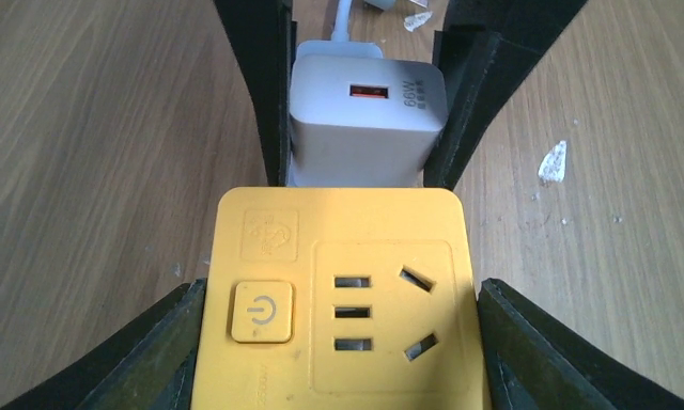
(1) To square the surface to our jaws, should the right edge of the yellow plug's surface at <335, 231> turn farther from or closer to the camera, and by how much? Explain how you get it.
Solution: Normal (right, down, forward): x=0.04, y=-0.37, z=-0.93
Line between the fingertips: x=1.00, y=-0.01, z=-0.01
Result: turn it closer to the camera by 3°
